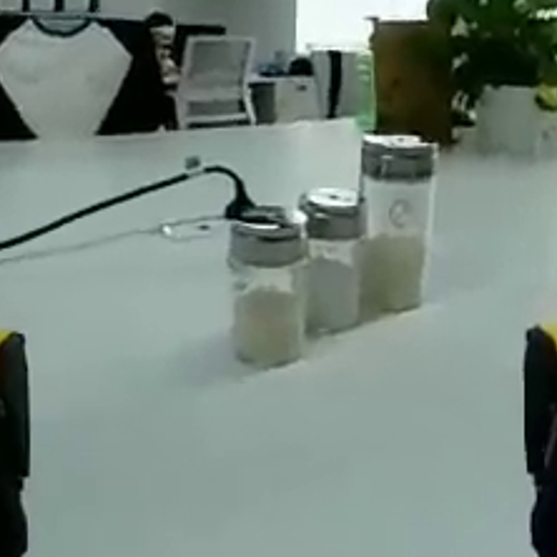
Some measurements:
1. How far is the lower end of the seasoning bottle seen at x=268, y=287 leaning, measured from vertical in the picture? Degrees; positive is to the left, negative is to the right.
-1
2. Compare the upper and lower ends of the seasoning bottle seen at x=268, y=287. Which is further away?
Lower.
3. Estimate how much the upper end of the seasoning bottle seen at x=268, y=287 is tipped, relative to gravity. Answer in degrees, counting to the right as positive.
-1
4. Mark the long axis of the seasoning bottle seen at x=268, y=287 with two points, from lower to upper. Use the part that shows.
x=269, y=365 and x=268, y=209
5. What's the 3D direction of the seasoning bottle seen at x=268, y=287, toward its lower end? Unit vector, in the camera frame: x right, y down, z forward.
(0.00, 0.90, 0.43)
